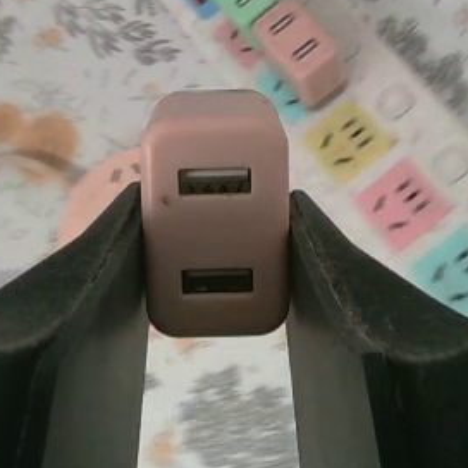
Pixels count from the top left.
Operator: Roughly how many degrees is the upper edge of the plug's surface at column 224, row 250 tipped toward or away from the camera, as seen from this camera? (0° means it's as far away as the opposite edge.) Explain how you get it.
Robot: Normal (right, down, forward): [0.01, 0.36, -0.93]
Result: 22 degrees toward
